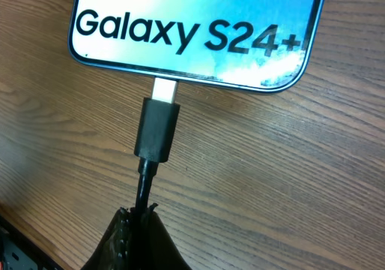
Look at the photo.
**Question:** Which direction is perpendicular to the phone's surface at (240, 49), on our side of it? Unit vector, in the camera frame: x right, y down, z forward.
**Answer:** x=0.00, y=0.09, z=-1.00

